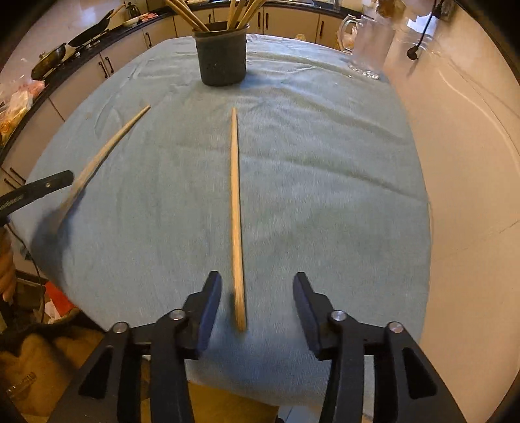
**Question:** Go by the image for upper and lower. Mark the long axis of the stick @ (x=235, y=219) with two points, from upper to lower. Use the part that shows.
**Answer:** (x=234, y=107) and (x=241, y=331)

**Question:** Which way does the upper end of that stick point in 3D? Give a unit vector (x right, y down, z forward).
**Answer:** x=-0.07, y=-0.90, z=0.43

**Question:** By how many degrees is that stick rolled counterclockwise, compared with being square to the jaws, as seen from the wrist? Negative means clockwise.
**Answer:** 5

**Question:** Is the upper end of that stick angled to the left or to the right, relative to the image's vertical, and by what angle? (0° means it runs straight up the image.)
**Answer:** 2° left.

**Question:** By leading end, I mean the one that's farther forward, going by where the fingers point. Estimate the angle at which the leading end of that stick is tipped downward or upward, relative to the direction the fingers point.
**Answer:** 53° up.

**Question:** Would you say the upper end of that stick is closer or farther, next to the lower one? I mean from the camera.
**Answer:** Farther.

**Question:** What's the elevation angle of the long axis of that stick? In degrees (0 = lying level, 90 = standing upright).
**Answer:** 1°.

